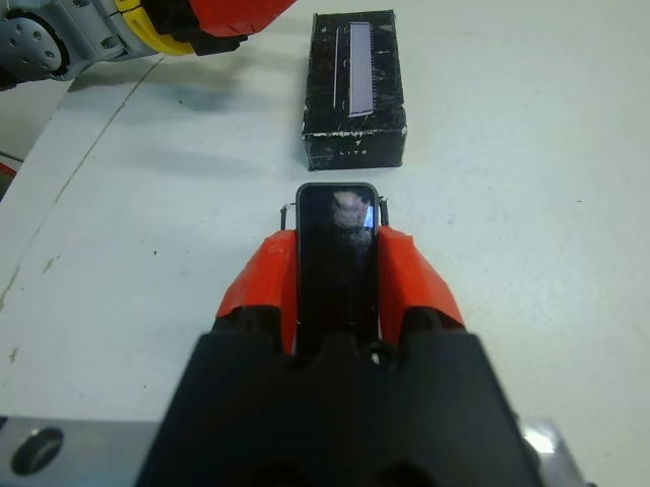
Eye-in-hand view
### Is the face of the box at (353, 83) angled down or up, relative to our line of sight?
up

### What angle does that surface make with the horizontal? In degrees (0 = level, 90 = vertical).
0°

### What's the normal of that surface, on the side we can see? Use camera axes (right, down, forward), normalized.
(-0.12, -0.47, -0.88)

